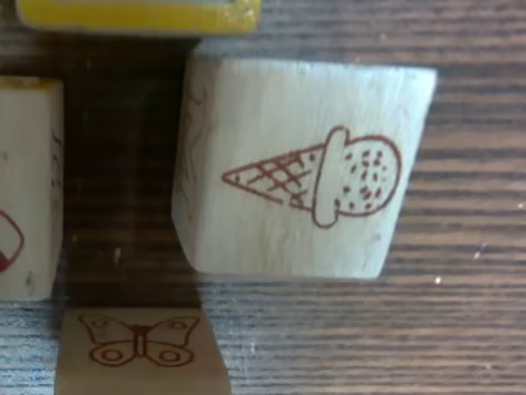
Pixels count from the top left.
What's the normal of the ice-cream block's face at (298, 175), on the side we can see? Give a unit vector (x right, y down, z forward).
(0.28, 0.27, -0.92)
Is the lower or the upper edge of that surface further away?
The lower edge.
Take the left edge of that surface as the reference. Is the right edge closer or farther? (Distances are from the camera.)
Farther.
